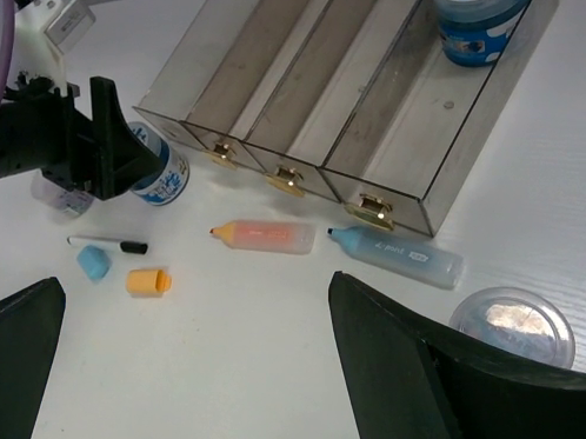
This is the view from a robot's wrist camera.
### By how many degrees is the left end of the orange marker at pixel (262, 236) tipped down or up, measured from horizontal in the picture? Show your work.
Ends: left (211, 232); right (314, 240)
Result: 5 degrees up

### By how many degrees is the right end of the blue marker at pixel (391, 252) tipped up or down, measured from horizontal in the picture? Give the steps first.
Ends: right (460, 276); left (328, 231)
Result: 19 degrees down

